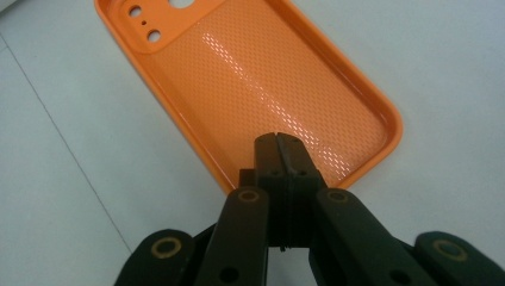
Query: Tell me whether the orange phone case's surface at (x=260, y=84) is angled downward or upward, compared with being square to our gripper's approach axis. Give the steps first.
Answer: Normal (right, down, forward): (-0.12, -0.21, -0.97)
Fingers: (-0.01, -0.31, 0.95)
Result: Up
